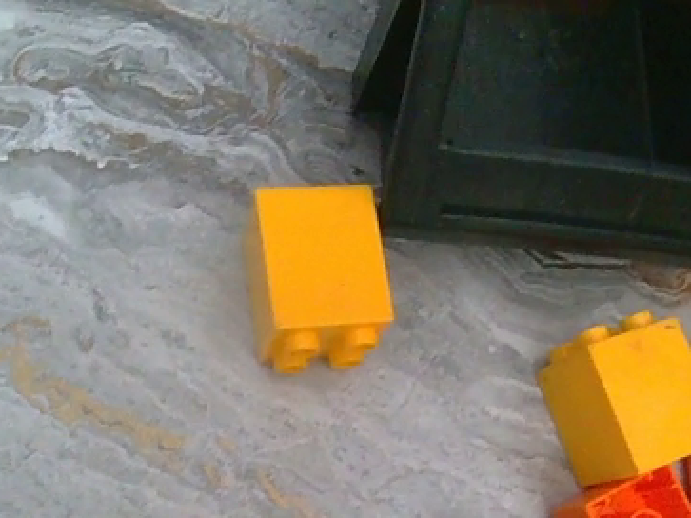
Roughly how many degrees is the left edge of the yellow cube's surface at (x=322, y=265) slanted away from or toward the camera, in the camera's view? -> 11 degrees toward the camera
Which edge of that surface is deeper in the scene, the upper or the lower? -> The upper edge
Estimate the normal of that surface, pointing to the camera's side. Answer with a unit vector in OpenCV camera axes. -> x=0.21, y=-0.38, z=-0.90
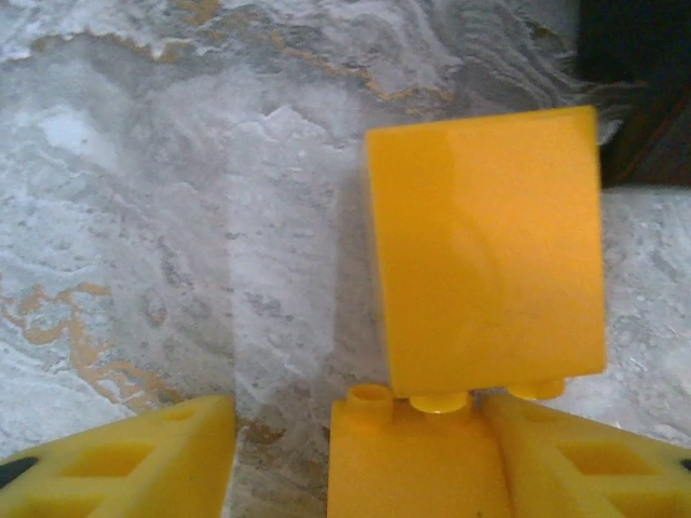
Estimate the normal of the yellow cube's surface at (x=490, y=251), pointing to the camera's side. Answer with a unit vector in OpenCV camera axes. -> x=-0.03, y=0.13, z=-0.99
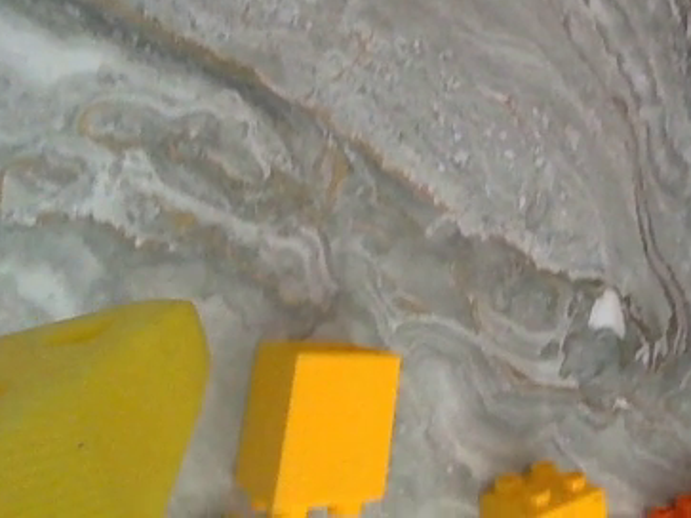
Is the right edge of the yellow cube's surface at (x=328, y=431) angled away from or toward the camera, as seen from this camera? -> Away from the camera
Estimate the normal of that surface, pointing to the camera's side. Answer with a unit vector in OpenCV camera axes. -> x=0.38, y=0.03, z=-0.92
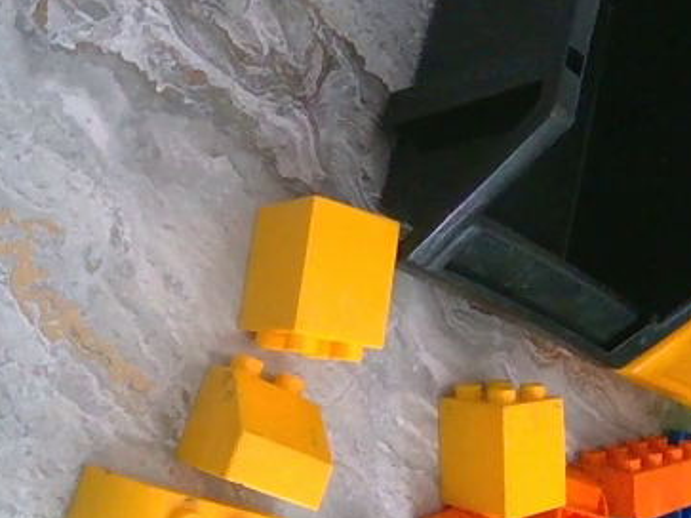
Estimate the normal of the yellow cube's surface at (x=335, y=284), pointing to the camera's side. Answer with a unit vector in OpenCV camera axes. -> x=0.57, y=-0.05, z=-0.82
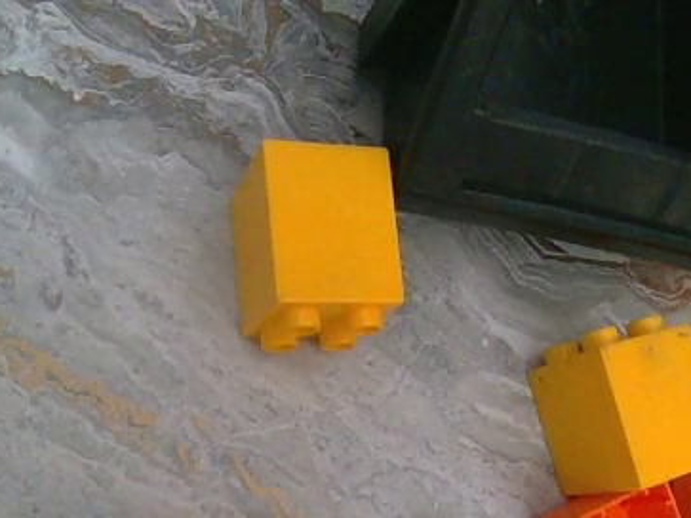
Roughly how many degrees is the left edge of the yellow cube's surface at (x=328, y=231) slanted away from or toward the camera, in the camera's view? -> 21 degrees toward the camera
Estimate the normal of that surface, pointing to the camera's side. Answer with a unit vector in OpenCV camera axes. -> x=0.35, y=-0.33, z=-0.87
